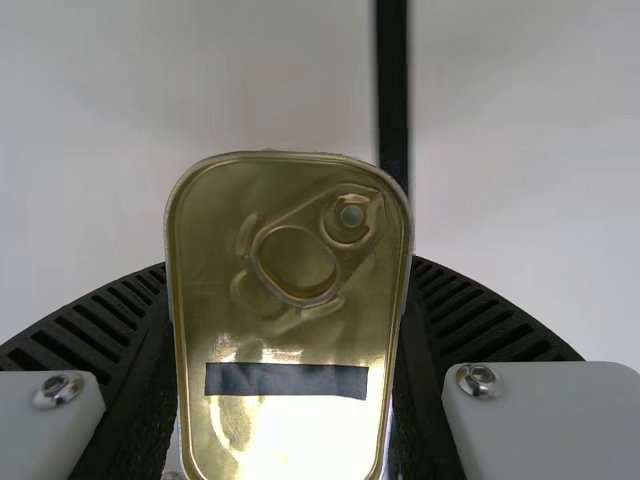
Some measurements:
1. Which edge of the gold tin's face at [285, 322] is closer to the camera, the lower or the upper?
The upper edge
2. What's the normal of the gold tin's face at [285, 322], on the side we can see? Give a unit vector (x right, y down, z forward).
[0.02, 0.17, -0.98]
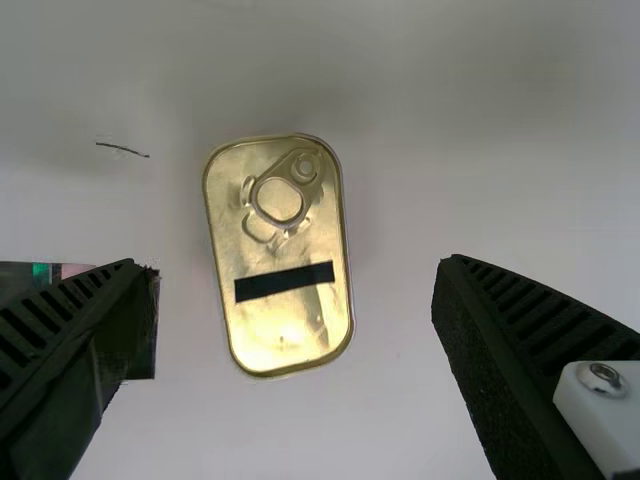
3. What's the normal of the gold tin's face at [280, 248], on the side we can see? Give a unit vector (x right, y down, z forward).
[0.15, 0.23, -0.96]
